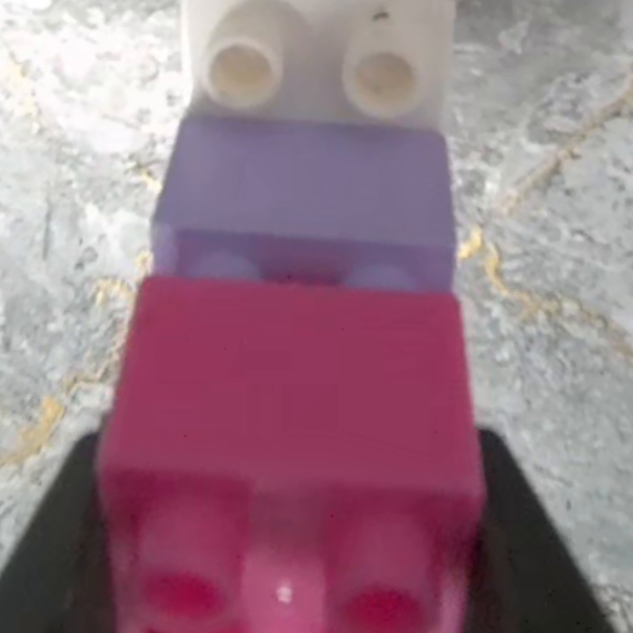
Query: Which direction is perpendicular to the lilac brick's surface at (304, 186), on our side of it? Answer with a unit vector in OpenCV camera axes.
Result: (0.04, -0.60, -0.80)
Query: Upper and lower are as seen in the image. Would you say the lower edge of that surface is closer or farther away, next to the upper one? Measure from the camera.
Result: Closer
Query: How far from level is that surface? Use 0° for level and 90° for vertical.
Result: 80 degrees
